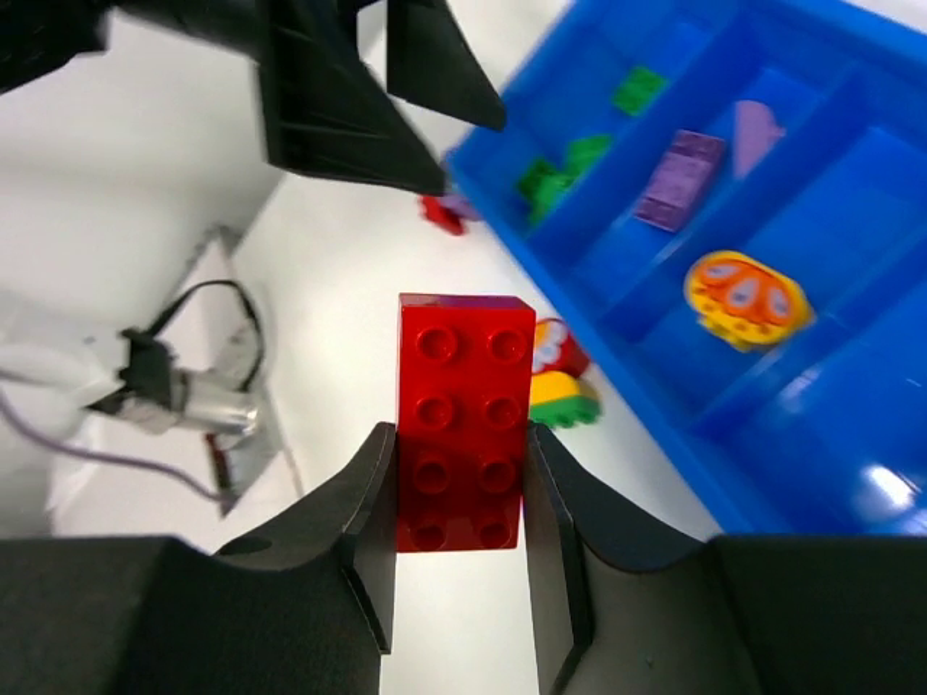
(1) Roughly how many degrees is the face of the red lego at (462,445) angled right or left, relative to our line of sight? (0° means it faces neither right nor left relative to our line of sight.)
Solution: right by 5°
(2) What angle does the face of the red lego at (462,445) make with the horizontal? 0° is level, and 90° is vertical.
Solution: 53°
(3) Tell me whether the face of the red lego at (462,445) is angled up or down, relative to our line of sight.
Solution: down
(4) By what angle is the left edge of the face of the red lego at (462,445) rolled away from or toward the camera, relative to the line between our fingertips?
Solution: toward the camera by 5°
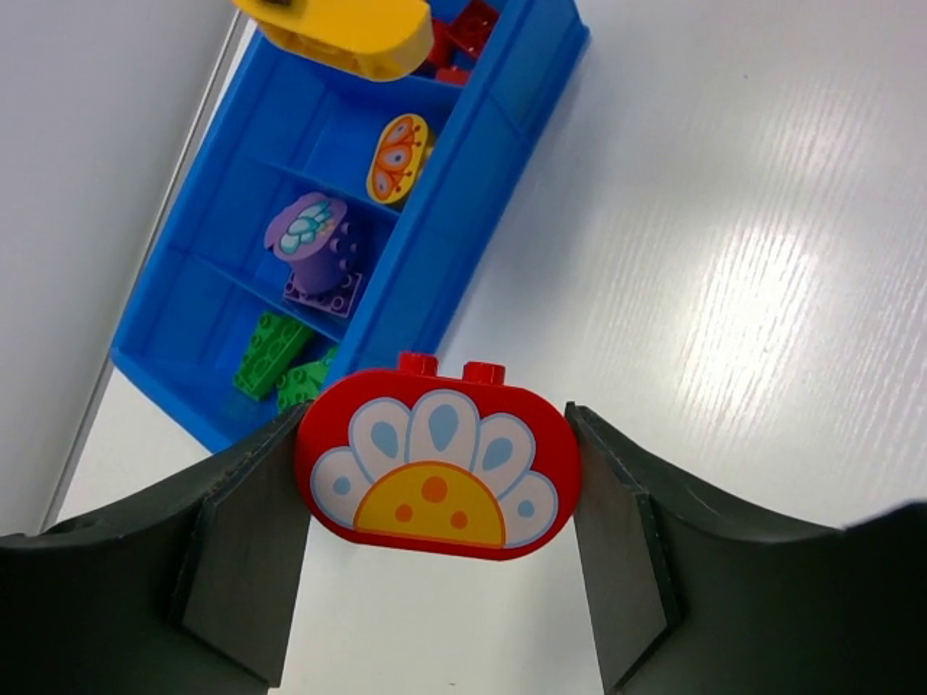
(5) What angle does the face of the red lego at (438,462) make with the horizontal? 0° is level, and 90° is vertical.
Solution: 30°
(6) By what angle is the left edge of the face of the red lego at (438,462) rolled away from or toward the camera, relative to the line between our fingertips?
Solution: toward the camera by 2°
